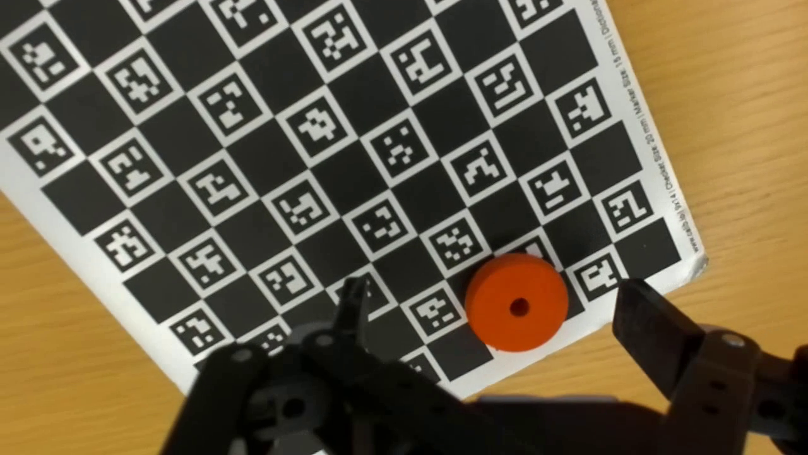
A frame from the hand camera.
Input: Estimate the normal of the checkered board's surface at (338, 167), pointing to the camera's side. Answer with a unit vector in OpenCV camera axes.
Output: (0.05, 0.29, -0.96)
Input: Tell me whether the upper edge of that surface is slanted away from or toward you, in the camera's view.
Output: Toward
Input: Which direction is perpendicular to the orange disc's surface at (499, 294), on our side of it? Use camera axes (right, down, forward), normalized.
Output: (0.02, 0.28, -0.96)
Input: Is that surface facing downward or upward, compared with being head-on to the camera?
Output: Down
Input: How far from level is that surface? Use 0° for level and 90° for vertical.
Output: 2 degrees
